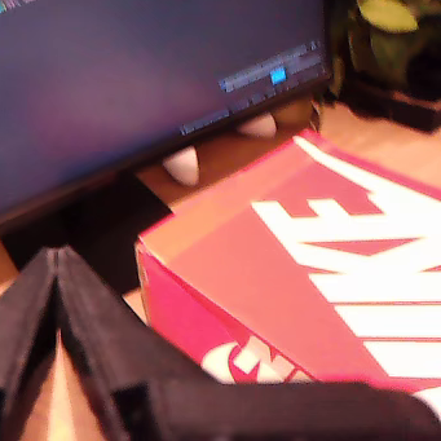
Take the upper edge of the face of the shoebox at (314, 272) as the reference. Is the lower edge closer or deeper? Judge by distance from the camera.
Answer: Closer.
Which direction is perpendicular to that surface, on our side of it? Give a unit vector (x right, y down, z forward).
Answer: (-0.02, -0.75, -0.66)
